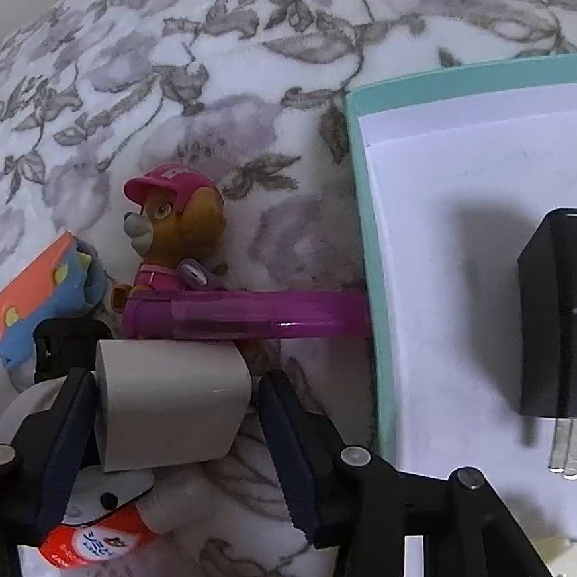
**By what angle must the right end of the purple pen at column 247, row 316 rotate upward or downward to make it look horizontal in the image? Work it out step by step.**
Ends: right column 370, row 314; left column 122, row 315
Result: 0°.

